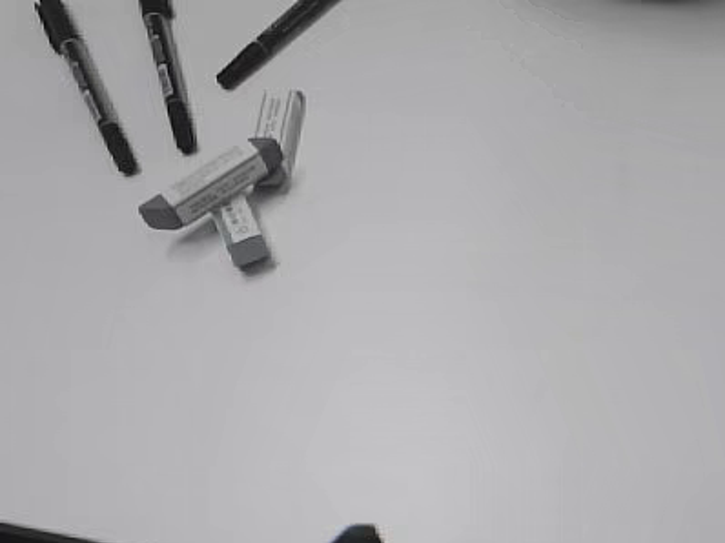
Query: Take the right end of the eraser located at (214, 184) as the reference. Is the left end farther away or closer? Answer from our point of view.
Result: closer
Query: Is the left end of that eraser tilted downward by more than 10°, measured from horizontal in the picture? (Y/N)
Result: Y
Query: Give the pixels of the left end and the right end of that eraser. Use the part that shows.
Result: (147, 224) and (279, 145)
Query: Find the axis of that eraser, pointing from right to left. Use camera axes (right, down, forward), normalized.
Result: x=-0.80, y=0.56, z=-0.21
